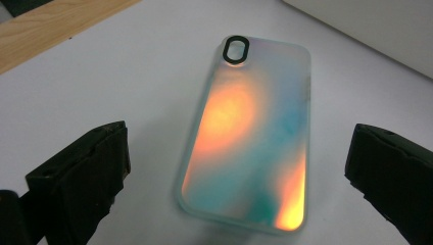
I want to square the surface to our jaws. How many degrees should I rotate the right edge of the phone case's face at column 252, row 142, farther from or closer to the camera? turn it closer to the camera by 2 degrees
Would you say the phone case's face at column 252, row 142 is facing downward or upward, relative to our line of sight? up
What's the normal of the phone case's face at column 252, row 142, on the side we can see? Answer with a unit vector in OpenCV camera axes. (0.03, -0.48, -0.88)
